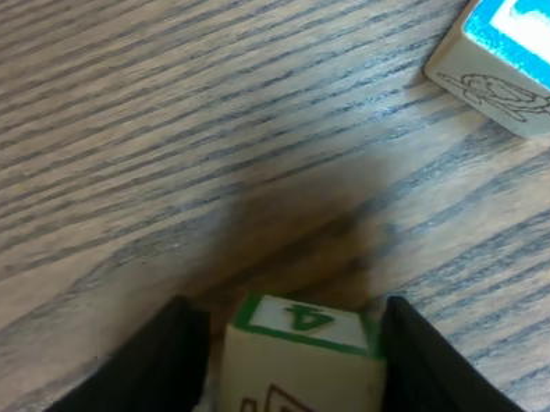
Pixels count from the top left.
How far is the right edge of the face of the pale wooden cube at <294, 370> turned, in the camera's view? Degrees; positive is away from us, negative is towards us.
-4
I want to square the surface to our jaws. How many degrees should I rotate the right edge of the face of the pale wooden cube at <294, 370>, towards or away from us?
turn it 6 deg away from us
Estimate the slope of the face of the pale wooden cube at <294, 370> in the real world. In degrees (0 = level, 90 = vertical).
1 deg
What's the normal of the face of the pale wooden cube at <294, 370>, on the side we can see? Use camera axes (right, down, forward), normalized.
[-0.10, 0.02, -0.99]
